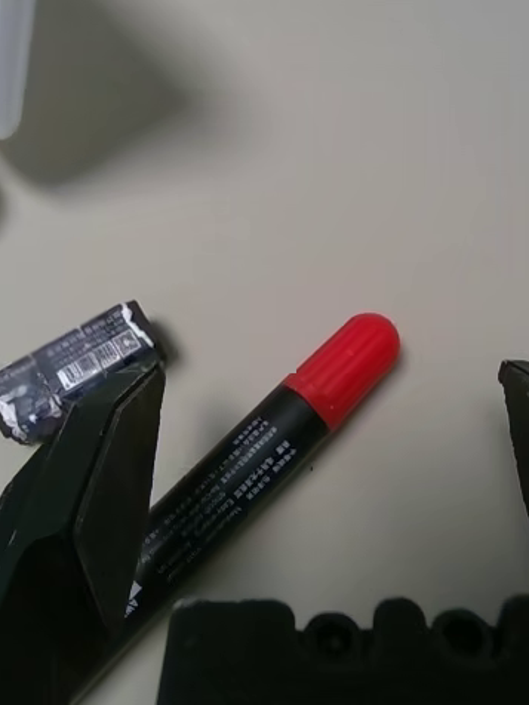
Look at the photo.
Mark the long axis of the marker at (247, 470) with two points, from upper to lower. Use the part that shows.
(385, 317) and (89, 644)
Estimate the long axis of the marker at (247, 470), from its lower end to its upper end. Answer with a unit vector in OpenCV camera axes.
x=0.67, y=-0.69, z=0.28
